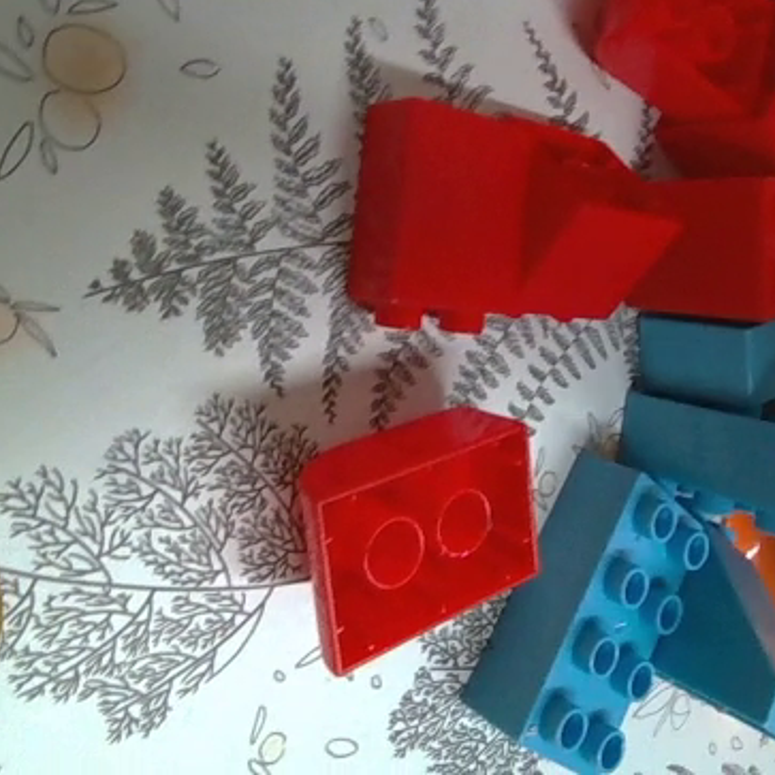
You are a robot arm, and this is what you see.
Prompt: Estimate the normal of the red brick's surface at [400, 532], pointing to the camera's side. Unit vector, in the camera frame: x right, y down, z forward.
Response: (0.58, 0.10, -0.81)

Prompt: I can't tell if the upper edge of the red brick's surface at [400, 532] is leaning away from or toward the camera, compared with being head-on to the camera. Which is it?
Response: toward

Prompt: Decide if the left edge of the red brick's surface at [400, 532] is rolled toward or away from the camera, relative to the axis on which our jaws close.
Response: toward

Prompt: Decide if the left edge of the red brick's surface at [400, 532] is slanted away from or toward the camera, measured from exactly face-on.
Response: toward

